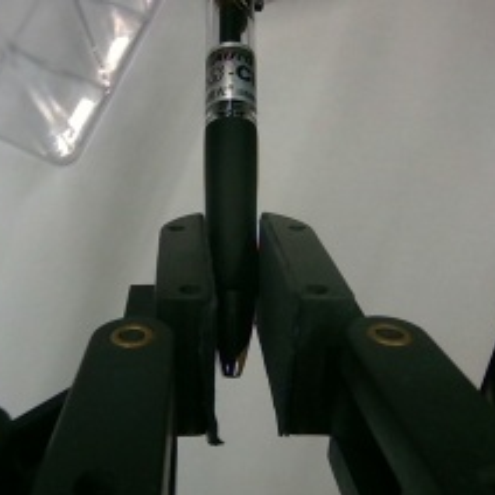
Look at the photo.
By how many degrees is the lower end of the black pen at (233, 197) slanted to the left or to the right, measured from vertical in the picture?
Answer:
0 degrees.
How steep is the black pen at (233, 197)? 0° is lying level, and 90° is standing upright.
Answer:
4 degrees.
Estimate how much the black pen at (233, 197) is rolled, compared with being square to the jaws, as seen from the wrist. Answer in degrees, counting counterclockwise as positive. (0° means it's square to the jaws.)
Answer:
0
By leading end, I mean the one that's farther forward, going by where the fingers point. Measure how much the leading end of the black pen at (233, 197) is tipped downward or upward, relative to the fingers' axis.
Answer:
69 degrees upward.
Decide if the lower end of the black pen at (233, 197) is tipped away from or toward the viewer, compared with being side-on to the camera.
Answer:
Toward the viewer.
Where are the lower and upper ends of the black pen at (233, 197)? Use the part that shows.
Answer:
(233, 374) and (233, 0)
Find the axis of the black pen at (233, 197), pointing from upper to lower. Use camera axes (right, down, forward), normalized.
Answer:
(0.00, 0.99, -0.13)
